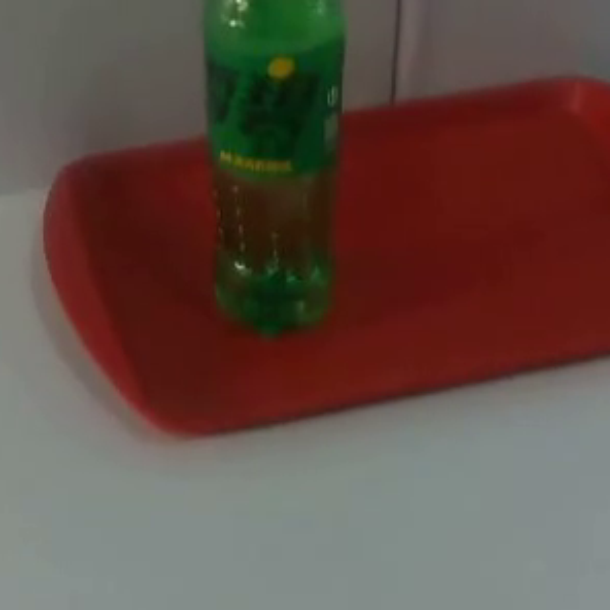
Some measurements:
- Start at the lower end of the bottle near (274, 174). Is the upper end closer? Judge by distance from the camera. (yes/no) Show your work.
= Ends: upper (276, 0); lower (272, 334)
Axis, lower to upper (right, down, forward): (0.02, -0.76, -0.65)
Result: yes
